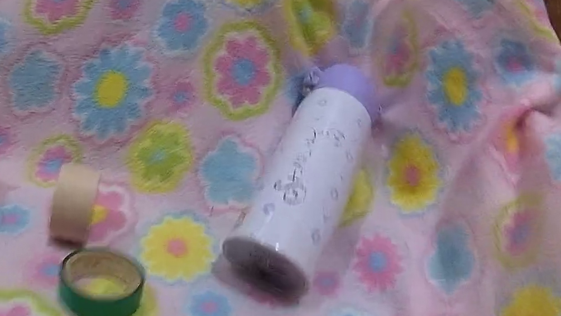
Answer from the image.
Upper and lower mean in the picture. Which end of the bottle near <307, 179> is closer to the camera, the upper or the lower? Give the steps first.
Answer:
Ends: upper <350, 65>; lower <255, 291>
Axis, lower to upper (right, down, forward): (0.35, -0.70, 0.62)
Result: the lower end
